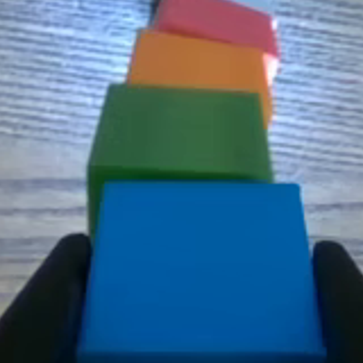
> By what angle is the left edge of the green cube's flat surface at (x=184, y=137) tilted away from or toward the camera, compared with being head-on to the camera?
0°.
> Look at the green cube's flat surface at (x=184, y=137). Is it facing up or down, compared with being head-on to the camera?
Up.
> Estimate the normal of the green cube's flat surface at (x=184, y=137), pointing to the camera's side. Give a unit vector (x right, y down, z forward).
x=-0.01, y=-0.78, z=-0.63
